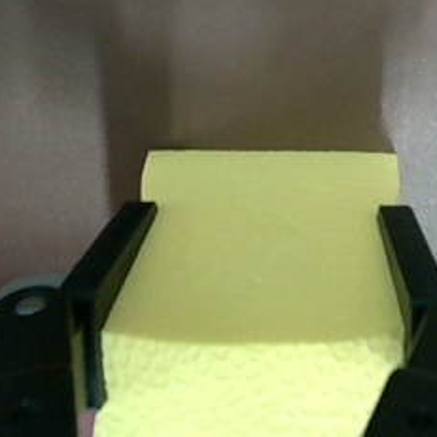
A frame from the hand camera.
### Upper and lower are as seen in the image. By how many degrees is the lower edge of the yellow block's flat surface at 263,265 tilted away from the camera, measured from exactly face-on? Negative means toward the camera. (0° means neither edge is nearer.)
-48

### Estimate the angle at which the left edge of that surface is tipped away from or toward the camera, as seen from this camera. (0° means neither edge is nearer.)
1 degree away

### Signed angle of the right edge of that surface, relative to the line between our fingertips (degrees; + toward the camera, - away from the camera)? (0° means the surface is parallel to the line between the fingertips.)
-3

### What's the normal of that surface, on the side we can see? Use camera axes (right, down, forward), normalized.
[-0.04, -0.78, -0.62]

